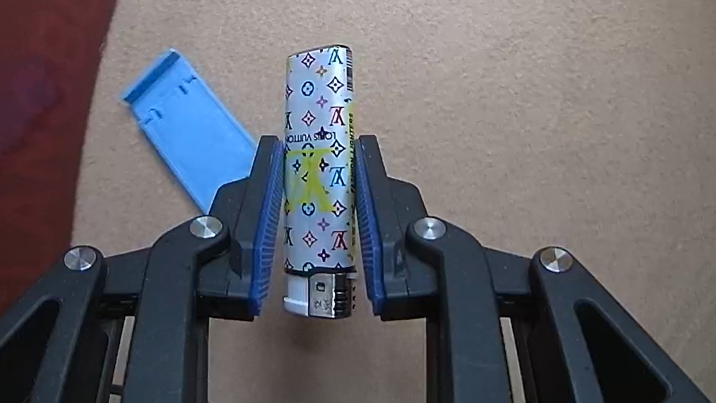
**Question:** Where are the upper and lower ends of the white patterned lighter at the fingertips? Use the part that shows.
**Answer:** 318,44 and 318,319

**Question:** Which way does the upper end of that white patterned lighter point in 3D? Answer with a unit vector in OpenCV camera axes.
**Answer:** (-0.03, -0.99, 0.10)

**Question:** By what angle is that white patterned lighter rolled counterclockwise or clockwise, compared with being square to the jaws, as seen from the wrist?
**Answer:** 0 degrees

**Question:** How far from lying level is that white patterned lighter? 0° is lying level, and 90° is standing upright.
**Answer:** 3 degrees

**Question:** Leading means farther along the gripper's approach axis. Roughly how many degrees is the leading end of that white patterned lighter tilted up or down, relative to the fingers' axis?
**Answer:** Up by 47 degrees

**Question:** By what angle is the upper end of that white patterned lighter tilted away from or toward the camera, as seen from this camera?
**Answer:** Away from the camera by 9 degrees

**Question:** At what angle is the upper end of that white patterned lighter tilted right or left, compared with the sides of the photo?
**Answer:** 0 degrees

